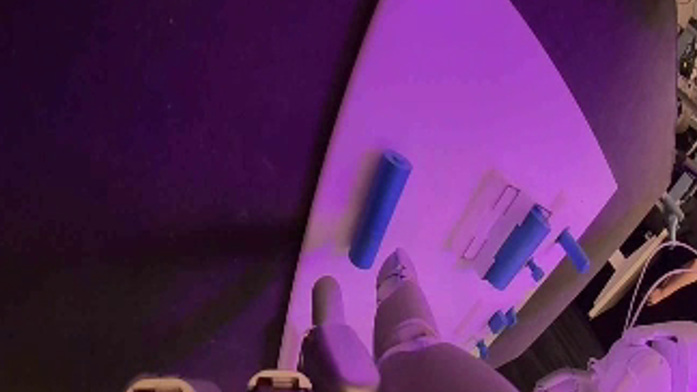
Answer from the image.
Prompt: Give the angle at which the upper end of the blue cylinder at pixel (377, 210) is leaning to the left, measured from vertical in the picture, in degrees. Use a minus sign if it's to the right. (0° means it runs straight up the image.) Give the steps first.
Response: Ends: upper (399, 154); lower (357, 266)
Result: -20

